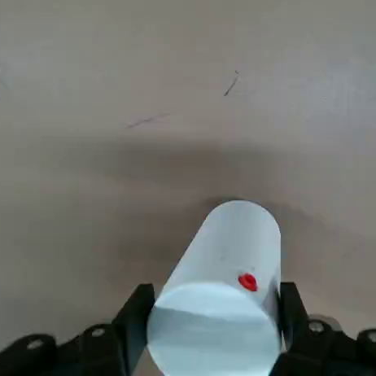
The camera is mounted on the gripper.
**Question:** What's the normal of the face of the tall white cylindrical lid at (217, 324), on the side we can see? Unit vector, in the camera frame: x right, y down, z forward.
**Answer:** [-0.27, 0.19, -0.95]

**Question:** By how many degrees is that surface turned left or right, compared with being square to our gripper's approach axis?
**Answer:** left by 7 degrees

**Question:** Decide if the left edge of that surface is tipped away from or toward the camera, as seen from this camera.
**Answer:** away

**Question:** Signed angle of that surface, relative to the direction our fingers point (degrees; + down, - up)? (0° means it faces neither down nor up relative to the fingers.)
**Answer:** 3

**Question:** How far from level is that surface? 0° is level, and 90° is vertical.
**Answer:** 2 degrees

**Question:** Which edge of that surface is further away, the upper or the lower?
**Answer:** lower

